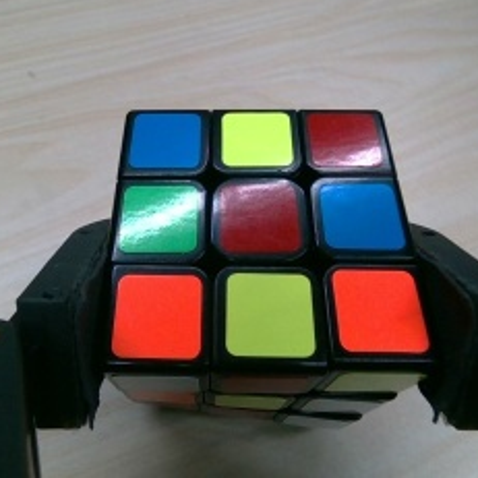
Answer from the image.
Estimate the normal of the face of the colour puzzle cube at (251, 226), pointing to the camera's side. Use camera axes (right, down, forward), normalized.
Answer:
(-0.06, -0.48, -0.88)
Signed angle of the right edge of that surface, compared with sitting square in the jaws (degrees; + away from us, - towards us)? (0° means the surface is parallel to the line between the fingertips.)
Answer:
-6
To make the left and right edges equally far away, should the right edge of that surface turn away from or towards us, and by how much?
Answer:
Turn it 2° away from us
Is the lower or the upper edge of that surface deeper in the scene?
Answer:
Upper
